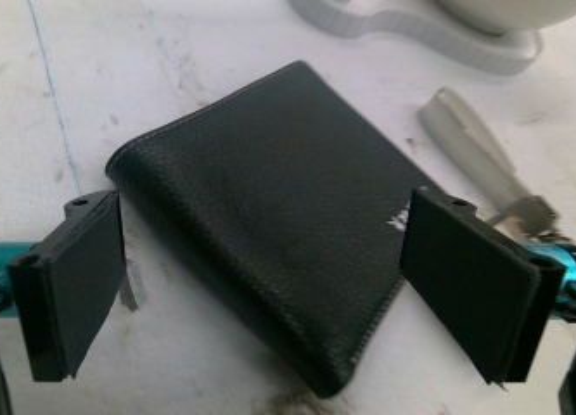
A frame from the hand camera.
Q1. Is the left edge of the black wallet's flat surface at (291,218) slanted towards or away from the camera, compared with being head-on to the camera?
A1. towards

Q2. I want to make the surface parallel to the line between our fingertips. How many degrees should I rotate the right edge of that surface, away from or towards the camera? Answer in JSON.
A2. {"turn": "towards", "degrees": 18}

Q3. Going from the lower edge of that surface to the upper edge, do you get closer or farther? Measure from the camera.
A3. farther

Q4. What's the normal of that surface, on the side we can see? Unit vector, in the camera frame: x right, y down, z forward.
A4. (0.43, -0.52, -0.74)

